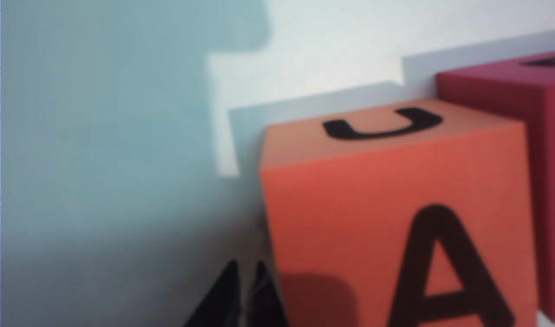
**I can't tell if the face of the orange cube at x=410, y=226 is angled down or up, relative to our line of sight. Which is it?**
Down

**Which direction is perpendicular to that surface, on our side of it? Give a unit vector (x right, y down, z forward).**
[0.01, 0.24, -0.97]

